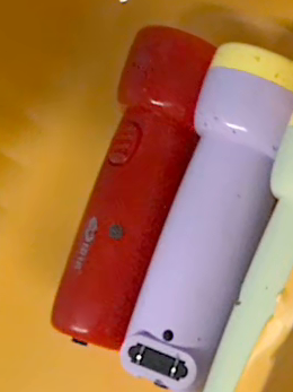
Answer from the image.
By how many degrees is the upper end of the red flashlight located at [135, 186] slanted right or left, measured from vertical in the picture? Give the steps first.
Ends: upper [184, 31]; lower [84, 344]
Result: Right by 18°
